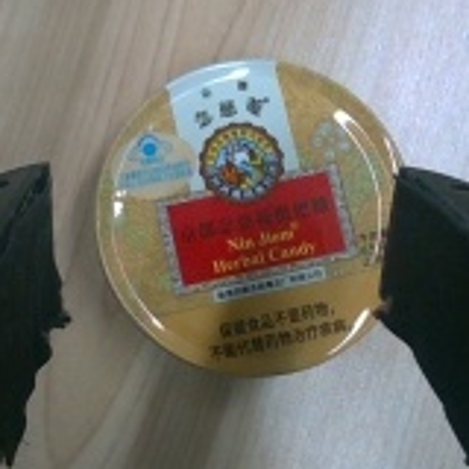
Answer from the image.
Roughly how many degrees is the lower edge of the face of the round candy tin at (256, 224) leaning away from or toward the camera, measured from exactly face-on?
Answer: toward the camera by 3°
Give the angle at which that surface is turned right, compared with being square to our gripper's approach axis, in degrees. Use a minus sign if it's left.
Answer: -2
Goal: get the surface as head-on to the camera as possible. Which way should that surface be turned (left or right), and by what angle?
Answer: turn it left by 6°
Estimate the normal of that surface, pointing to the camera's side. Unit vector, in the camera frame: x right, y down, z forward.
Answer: (0.08, -0.04, -1.00)
